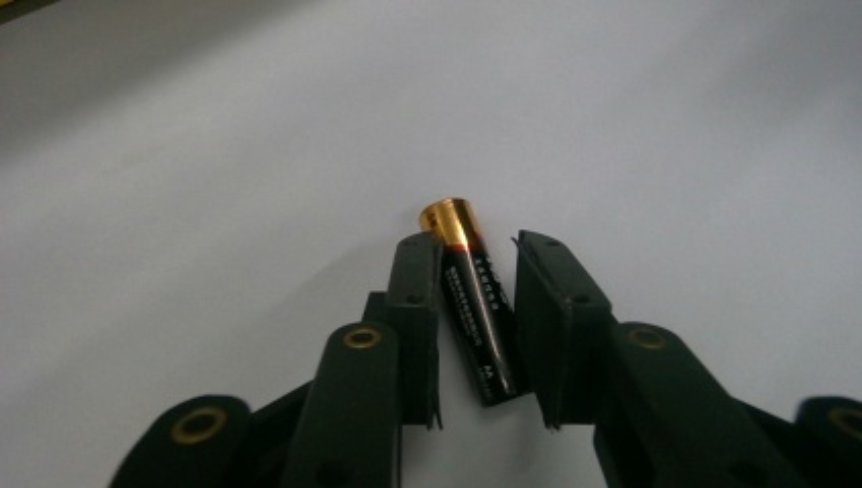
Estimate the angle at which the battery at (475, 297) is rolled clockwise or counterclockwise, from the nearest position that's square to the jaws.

17 degrees CCW

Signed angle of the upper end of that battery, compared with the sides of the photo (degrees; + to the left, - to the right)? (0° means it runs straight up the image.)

16

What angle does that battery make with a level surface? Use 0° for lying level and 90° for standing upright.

3 degrees

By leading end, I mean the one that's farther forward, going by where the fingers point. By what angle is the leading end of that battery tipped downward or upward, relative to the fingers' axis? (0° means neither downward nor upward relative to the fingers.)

52 degrees up

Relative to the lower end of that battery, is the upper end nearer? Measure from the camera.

no

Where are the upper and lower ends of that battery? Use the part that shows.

(447, 199) and (504, 402)

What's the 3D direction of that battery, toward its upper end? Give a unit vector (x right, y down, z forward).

x=-0.23, y=-0.91, z=0.33

